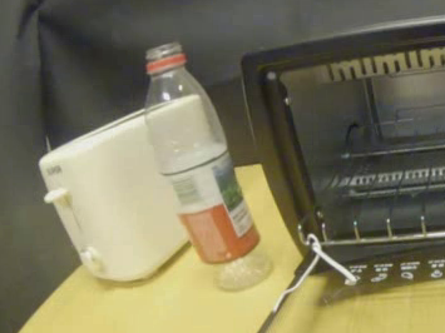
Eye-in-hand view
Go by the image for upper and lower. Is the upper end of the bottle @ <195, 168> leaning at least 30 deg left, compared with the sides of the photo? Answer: no
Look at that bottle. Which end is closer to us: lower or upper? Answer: the upper end
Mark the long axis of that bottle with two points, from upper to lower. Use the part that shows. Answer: <162, 45> and <250, 285>
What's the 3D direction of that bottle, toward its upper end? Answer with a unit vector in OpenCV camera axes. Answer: x=-0.33, y=-0.93, z=-0.16
